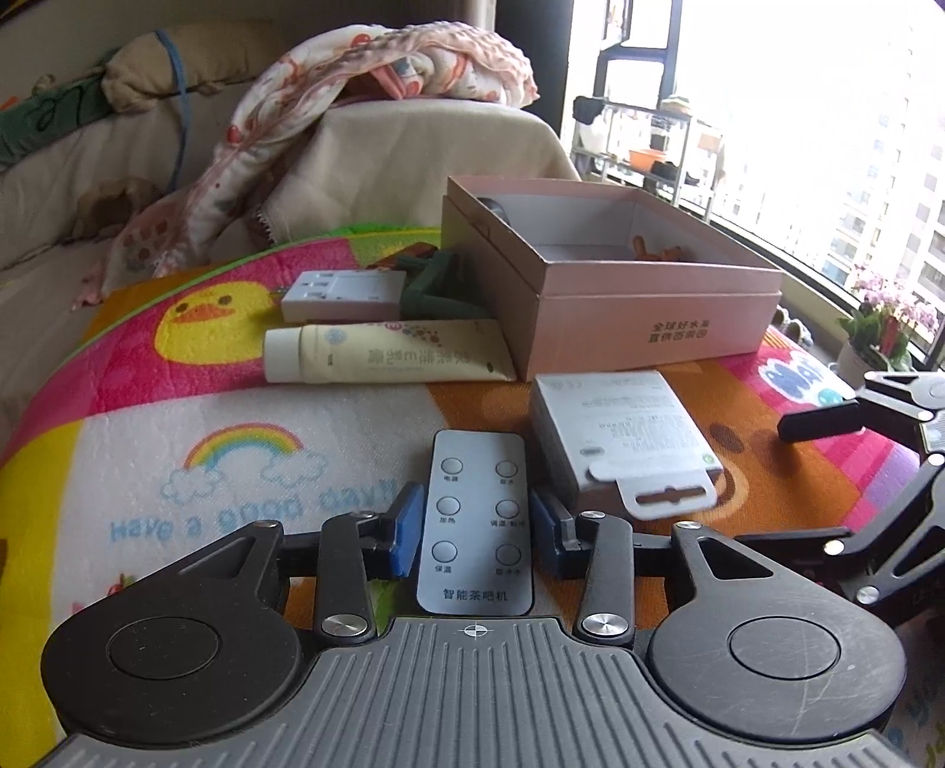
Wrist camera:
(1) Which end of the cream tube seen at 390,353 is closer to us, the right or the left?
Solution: left
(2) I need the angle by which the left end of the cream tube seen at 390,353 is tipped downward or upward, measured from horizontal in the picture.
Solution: down by 2 deg
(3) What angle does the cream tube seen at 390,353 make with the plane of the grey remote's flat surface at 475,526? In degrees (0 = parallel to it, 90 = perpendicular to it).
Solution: 9 deg
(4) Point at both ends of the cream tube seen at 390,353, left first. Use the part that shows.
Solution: 265,360 and 515,349
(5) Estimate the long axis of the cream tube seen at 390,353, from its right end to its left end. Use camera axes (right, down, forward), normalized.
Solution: (-0.95, 0.05, -0.31)
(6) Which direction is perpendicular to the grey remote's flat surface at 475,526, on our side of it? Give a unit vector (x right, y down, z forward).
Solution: (0.02, -0.73, -0.68)
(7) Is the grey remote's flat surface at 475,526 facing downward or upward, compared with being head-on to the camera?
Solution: up
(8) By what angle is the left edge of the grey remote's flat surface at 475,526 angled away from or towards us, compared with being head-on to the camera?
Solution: towards by 2 deg
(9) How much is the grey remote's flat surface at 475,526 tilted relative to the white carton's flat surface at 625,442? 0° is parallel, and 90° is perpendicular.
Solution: 6 deg
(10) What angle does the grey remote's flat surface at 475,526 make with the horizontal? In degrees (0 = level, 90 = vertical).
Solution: 7 deg
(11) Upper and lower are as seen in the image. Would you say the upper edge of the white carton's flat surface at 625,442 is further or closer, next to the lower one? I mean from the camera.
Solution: further
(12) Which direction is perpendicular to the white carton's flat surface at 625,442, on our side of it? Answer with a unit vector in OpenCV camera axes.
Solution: (0.04, -0.80, -0.60)
